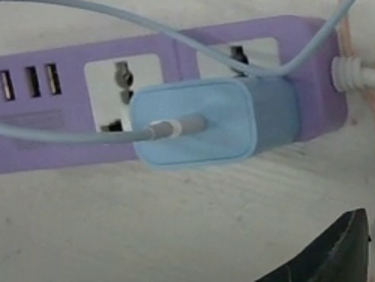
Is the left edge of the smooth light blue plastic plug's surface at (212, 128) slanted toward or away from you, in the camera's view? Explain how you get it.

Normal (right, down, forward): x=-0.51, y=0.12, z=-0.85
Result: away from me

